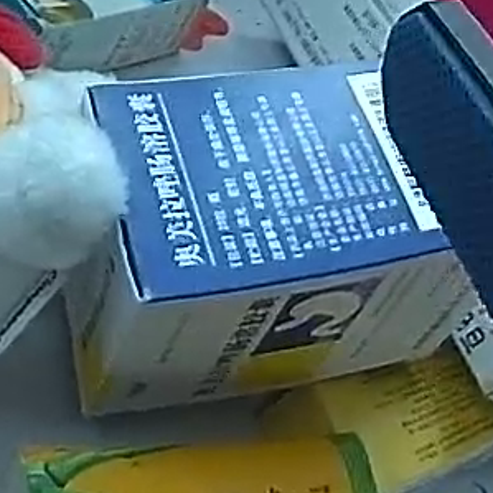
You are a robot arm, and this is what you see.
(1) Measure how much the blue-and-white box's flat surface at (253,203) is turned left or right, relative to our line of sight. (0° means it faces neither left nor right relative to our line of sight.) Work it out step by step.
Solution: Normal (right, down, forward): x=0.26, y=-0.54, z=-0.80
Result: 19° right.
